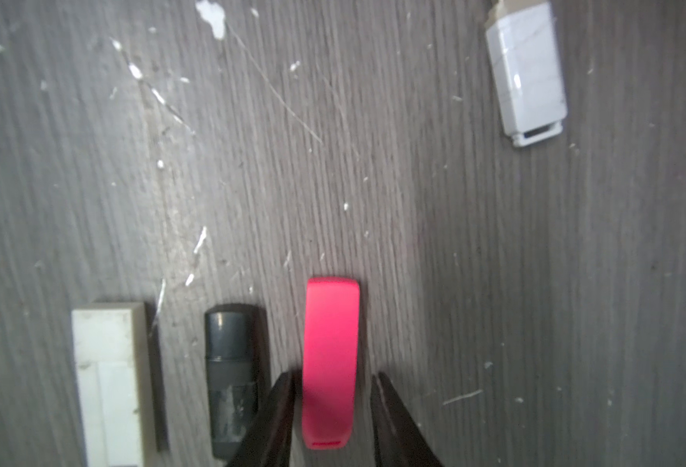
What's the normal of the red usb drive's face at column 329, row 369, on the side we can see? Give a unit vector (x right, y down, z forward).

x=0.08, y=0.11, z=-0.99

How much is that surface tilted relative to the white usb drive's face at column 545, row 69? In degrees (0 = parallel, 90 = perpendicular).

9°

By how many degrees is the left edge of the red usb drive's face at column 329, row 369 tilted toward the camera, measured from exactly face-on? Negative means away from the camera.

2

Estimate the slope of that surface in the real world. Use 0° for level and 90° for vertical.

1°

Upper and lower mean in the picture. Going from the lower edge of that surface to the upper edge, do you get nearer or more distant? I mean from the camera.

nearer

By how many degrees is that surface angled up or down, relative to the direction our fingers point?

20° up

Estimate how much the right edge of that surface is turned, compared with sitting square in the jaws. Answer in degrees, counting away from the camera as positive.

4

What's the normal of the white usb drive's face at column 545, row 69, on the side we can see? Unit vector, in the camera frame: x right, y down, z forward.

x=-0.06, y=0.19, z=-0.98

